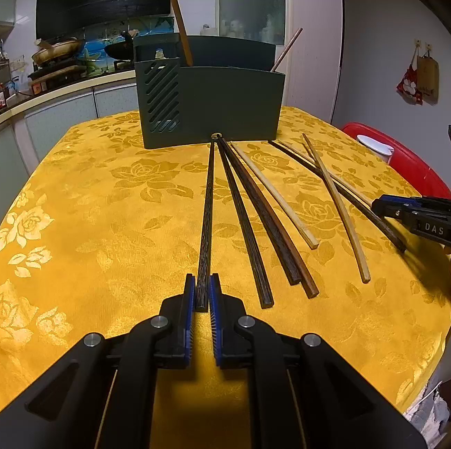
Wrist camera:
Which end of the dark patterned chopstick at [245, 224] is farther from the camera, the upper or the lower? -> upper
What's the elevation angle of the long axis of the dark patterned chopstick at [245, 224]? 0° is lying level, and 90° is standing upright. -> 1 deg
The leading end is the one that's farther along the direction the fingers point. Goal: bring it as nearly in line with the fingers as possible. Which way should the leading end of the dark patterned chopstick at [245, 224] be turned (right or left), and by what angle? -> turn it right by 3 deg
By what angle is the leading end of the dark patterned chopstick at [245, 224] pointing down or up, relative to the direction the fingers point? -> up by 29 deg
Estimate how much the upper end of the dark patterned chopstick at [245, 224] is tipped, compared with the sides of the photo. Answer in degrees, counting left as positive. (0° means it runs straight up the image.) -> 17
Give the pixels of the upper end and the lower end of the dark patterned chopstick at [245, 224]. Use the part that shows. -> [217, 142] and [268, 307]
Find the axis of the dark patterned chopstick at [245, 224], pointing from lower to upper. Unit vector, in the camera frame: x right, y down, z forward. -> (-0.14, -0.68, 0.72)
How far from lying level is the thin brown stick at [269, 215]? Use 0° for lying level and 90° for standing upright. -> 1 deg
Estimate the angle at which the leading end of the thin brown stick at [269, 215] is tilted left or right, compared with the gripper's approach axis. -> left by 11 deg
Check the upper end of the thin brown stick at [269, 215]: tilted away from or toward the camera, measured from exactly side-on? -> away
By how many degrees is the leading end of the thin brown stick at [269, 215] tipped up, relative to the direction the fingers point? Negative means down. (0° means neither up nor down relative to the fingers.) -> 29
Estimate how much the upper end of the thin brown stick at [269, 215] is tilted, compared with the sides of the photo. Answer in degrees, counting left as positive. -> 31
